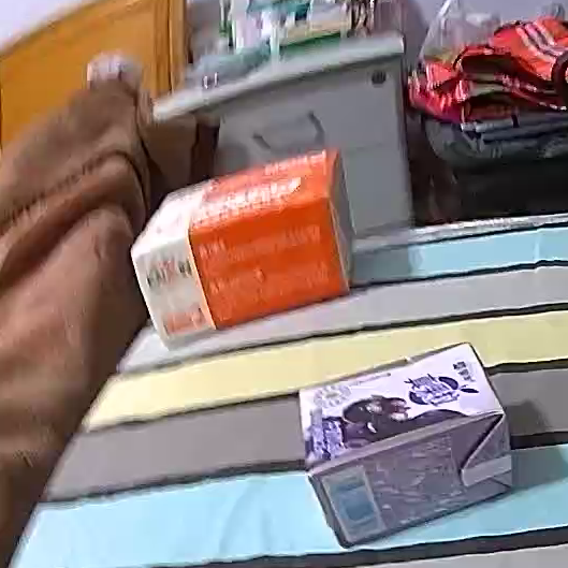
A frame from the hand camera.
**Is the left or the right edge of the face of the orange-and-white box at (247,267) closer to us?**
the right edge

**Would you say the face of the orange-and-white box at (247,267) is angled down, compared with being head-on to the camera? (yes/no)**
yes

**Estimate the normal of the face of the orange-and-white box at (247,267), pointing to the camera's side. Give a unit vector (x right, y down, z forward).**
x=-0.12, y=0.42, z=-0.90

